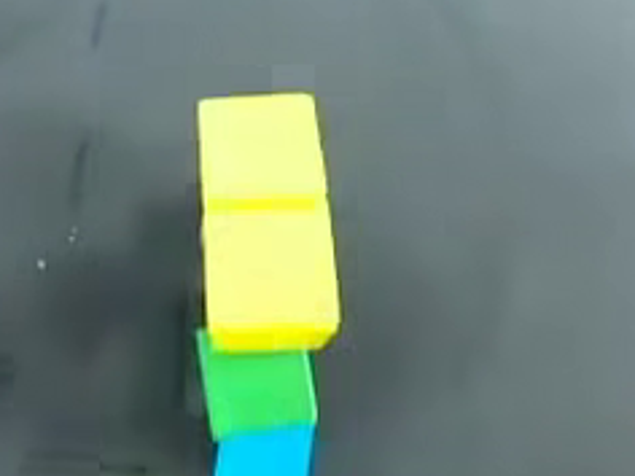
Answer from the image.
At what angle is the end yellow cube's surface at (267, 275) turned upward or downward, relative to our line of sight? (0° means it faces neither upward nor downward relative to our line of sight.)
upward by 17°
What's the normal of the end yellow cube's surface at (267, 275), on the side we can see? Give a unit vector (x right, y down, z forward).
[0.15, -0.35, -0.92]
